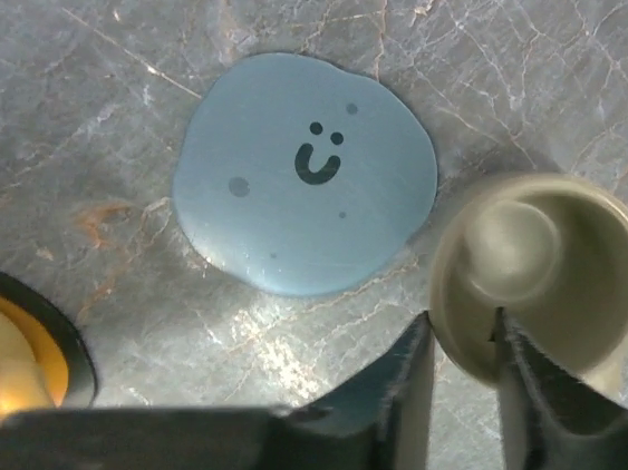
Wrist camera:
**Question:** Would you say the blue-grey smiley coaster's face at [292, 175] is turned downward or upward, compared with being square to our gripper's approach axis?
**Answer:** up

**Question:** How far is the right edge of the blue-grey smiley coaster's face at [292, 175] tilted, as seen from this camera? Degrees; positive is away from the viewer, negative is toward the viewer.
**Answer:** -11

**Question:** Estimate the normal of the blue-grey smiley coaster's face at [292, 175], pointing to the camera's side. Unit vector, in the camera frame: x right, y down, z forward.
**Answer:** x=-0.14, y=0.21, z=-0.97

